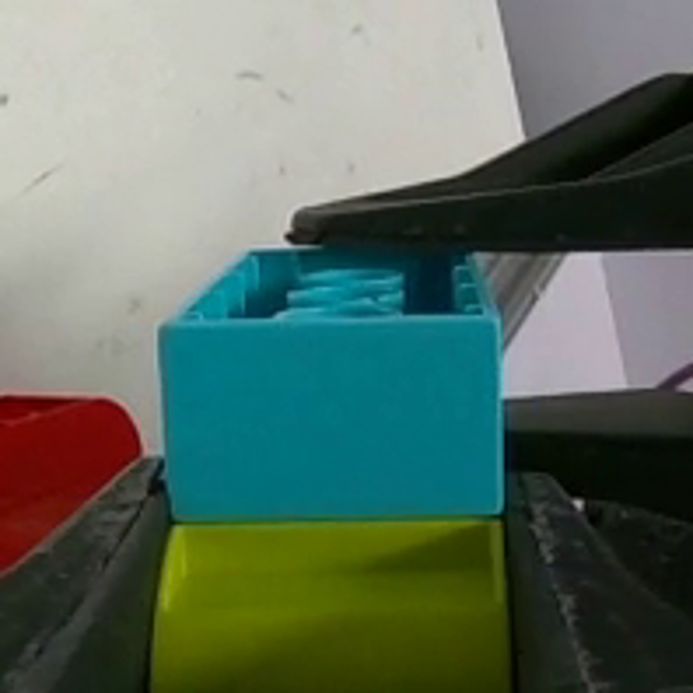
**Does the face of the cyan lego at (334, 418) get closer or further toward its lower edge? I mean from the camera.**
further

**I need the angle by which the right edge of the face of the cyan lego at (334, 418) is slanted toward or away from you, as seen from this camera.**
4° toward

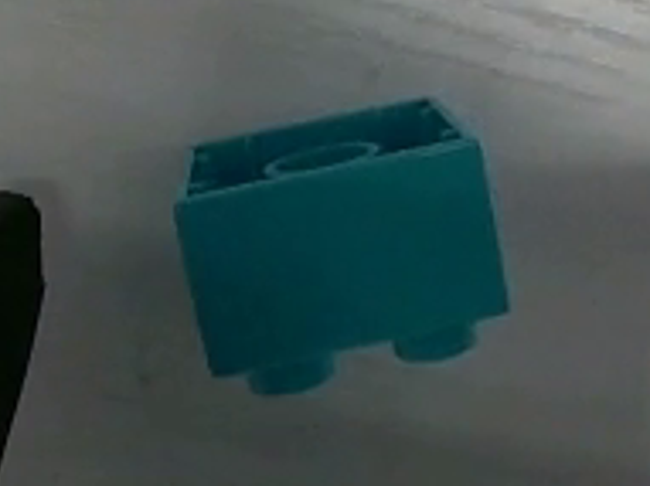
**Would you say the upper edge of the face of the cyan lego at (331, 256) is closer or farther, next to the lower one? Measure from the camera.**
closer

